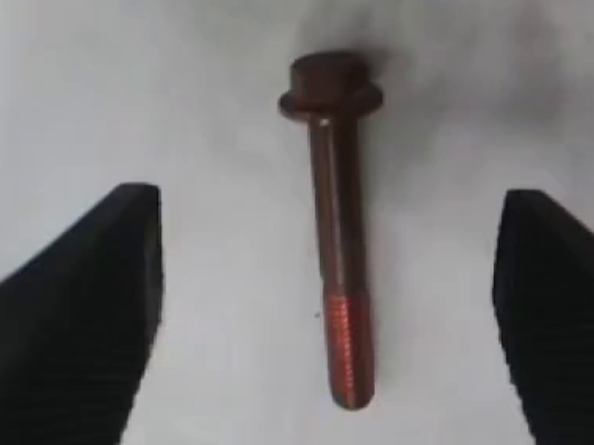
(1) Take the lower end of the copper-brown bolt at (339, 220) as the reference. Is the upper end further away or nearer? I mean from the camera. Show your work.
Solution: Ends: upper (326, 52); lower (355, 409)
Axis, lower to upper (right, down, forward): x=-0.09, y=-0.87, z=-0.48
Result: nearer
